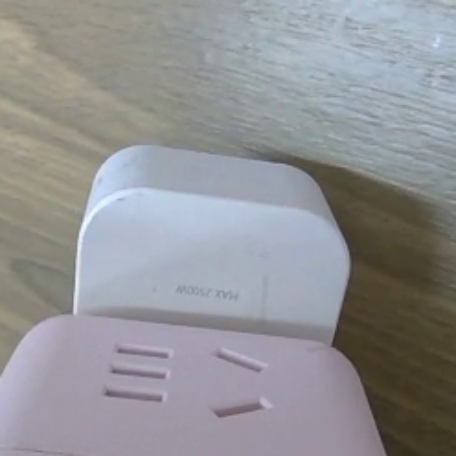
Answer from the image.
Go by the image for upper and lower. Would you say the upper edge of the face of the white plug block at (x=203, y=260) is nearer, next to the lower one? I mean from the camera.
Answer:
Yes.
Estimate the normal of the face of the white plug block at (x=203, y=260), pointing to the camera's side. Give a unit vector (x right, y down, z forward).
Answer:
x=0.02, y=0.20, z=-0.98
